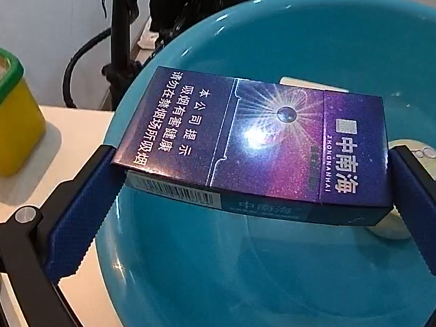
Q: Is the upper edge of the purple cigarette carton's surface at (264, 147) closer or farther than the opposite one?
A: Farther
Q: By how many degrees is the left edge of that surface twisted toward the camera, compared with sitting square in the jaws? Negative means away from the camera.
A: 1
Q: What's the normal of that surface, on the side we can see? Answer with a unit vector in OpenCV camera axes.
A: x=-0.06, y=-0.43, z=-0.90
